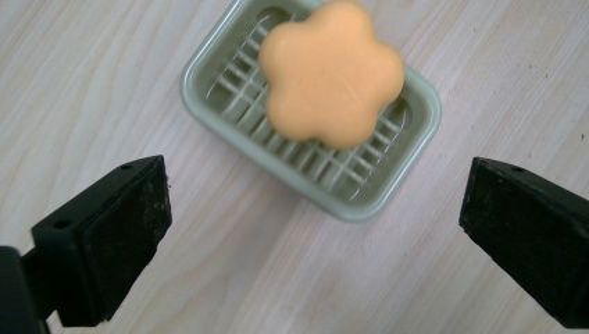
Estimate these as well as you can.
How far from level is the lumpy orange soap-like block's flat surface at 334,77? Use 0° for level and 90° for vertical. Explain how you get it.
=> Normal (right, down, forward): x=0.02, y=0.06, z=-1.00
Up: x=0.06, y=0.02, z=-1.00
Result: 4 degrees
